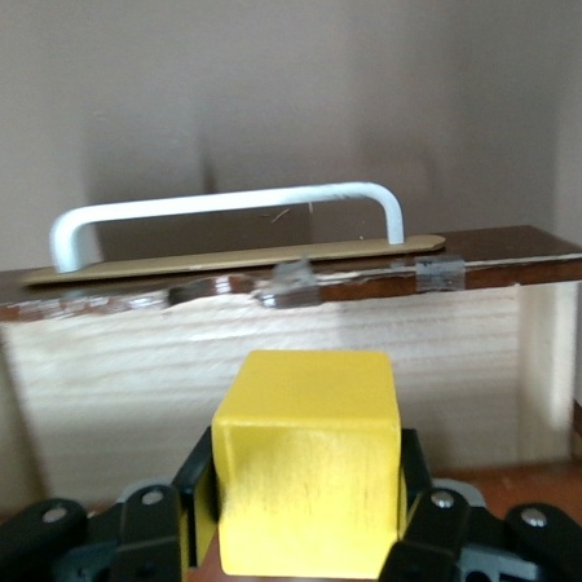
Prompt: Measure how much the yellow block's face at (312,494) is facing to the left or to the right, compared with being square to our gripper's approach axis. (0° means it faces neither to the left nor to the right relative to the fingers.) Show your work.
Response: Normal (right, down, forward): [-0.14, 0.23, -0.96]
Fingers: [0.10, -0.15, 0.98]
Result: left by 2 degrees

